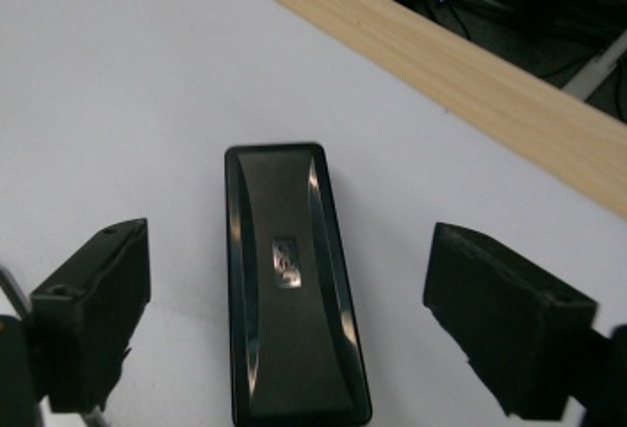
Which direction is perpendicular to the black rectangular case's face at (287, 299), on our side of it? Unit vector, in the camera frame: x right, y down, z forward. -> (0.11, -0.46, -0.88)
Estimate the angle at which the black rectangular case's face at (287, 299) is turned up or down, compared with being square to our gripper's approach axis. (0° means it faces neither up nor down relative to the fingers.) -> 46° up
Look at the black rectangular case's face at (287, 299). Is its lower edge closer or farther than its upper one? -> Closer
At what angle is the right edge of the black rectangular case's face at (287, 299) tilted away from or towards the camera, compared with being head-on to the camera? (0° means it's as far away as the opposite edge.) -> 3° away
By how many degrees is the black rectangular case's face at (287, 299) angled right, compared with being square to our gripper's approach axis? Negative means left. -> -4
